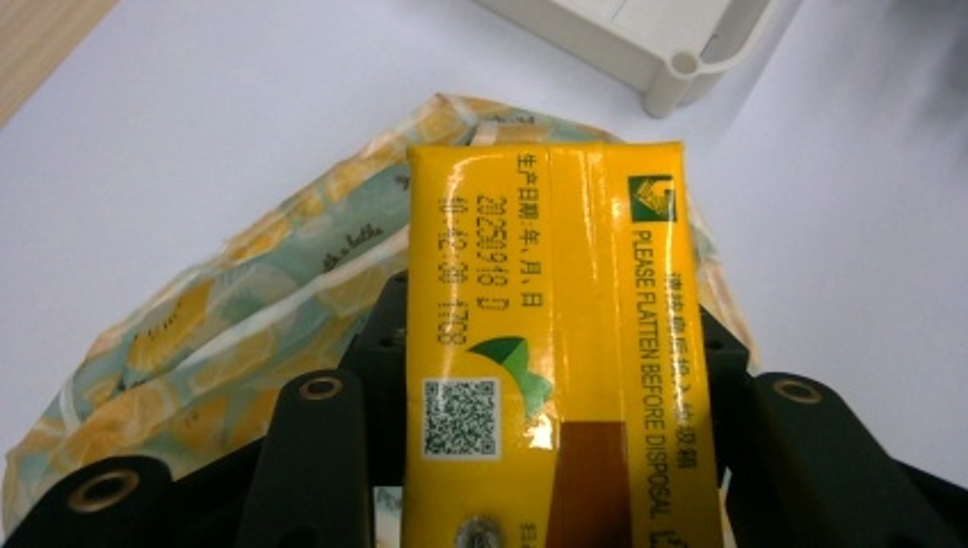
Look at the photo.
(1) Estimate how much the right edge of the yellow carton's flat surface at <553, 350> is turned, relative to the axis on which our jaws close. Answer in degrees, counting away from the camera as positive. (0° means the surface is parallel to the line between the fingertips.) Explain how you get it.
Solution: Normal (right, down, forward): (0.02, -0.23, -0.97)
Line between the fingertips: (1.00, 0.00, 0.00)
Result: 1
